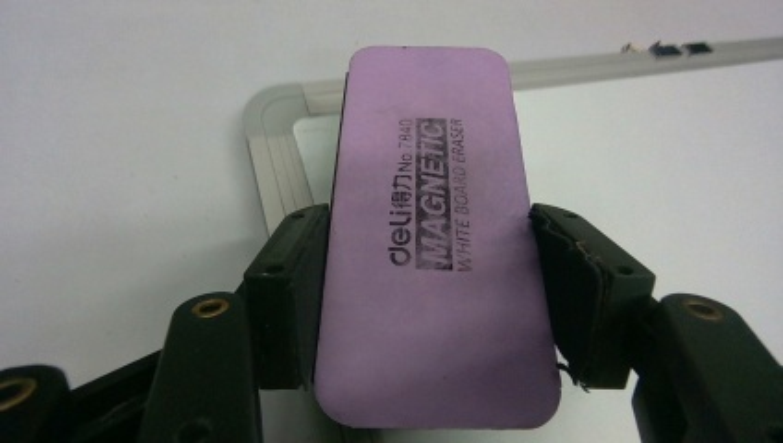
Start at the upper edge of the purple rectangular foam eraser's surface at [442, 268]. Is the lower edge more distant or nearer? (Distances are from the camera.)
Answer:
nearer
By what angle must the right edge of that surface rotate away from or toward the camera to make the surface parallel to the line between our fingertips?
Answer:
turn it 2 deg toward the camera
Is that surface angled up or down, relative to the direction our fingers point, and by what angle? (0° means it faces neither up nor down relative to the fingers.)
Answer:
41 deg up
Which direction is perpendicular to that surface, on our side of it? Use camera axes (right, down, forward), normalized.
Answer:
(0.04, -0.40, -0.92)
